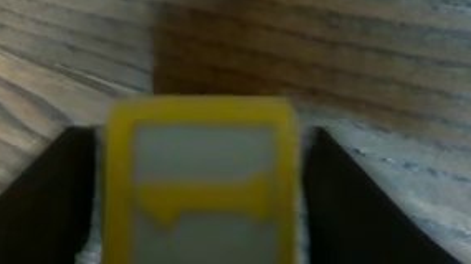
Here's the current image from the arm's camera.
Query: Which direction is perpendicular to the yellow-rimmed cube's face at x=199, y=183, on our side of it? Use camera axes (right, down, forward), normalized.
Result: [0.10, 0.11, -0.99]
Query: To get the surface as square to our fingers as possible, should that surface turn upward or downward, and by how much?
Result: Turn it 37 deg down
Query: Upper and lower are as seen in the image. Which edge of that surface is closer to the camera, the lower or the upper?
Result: Upper
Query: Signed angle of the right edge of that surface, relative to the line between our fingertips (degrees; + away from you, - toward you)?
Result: 0
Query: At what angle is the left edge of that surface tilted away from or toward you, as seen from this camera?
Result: 2 deg toward
